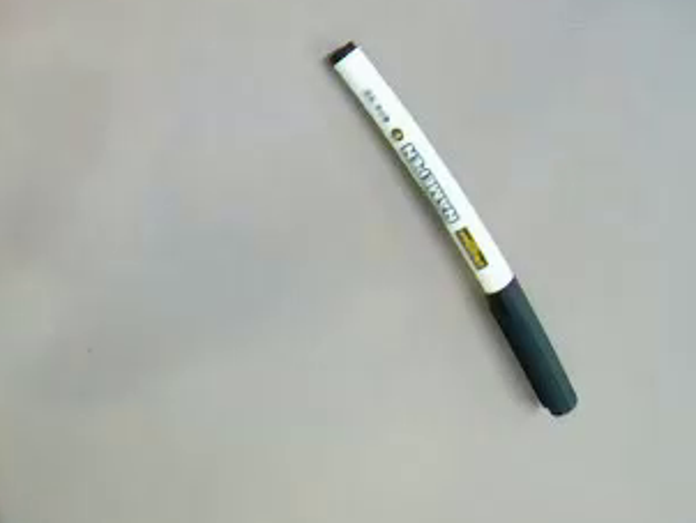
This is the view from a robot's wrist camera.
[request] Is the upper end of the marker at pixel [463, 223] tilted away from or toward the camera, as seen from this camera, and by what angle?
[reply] 14° toward
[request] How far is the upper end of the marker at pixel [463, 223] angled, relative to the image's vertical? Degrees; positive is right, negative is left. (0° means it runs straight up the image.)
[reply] -31
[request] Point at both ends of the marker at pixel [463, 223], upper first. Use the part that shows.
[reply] [341, 46] and [565, 413]
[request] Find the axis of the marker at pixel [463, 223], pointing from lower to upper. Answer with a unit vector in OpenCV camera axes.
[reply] (-0.55, -0.81, -0.19)
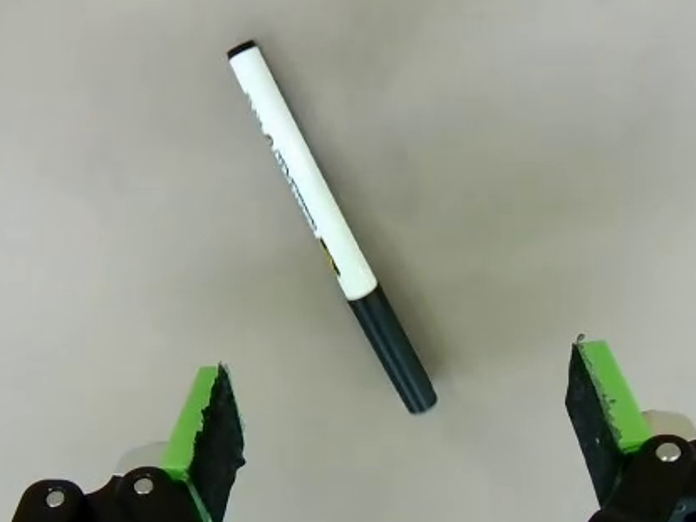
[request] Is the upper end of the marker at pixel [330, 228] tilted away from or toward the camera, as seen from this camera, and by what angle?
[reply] 14° toward
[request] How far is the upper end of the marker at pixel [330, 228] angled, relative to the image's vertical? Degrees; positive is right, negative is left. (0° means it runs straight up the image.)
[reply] -27
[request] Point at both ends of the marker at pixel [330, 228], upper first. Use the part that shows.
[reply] [238, 45] and [426, 409]
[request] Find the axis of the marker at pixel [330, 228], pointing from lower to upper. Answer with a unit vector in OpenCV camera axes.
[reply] (-0.44, -0.86, -0.27)
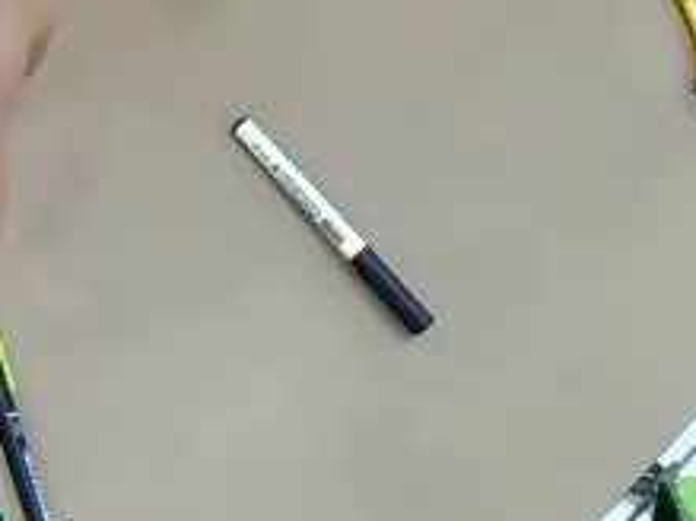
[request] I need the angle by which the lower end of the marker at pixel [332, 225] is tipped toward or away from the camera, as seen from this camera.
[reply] 4° toward
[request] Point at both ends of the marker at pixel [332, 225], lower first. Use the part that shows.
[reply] [427, 328] and [237, 122]
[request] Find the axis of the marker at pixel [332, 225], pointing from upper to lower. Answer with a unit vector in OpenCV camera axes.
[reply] (0.68, 0.74, -0.03)
